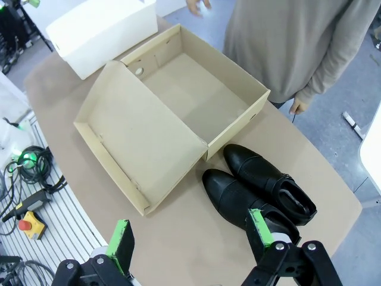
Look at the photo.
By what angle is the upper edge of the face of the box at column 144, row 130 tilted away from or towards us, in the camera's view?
2° towards
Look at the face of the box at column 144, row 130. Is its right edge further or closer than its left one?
closer
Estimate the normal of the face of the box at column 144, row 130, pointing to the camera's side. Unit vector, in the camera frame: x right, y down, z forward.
[-0.44, 0.08, -0.89]
